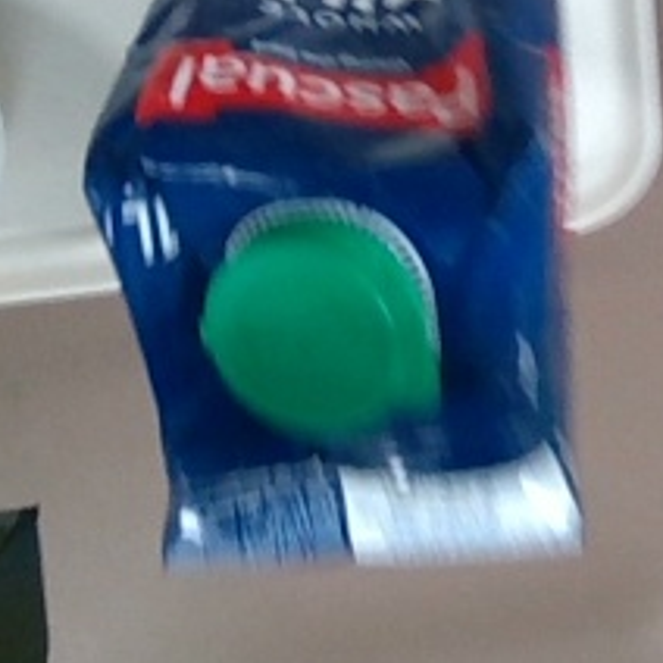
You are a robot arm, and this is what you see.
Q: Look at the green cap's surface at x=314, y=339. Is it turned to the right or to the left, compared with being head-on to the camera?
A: Left
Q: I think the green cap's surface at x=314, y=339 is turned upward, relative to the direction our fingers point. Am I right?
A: No
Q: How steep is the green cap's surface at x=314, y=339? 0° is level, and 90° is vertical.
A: 8°
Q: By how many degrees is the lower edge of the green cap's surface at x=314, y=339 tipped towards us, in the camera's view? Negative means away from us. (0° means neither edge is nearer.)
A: -32
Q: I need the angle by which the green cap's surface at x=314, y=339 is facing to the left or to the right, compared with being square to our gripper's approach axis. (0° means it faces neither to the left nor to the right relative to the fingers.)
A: Left by 2°
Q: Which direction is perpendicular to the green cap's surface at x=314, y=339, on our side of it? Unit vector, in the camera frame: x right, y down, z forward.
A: x=-0.14, y=0.52, z=-0.84
